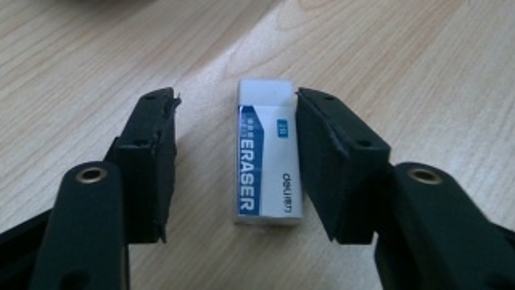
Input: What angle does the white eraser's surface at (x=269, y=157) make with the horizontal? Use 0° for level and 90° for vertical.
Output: 1°
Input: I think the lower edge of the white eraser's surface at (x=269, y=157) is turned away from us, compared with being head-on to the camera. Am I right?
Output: no
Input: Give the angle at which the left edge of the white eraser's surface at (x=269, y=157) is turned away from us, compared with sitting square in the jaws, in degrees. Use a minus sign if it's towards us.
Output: -1
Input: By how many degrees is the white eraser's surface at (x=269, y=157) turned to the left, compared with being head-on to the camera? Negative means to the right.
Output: -12
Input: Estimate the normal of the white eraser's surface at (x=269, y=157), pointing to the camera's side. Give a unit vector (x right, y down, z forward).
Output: (0.16, -0.39, -0.91)
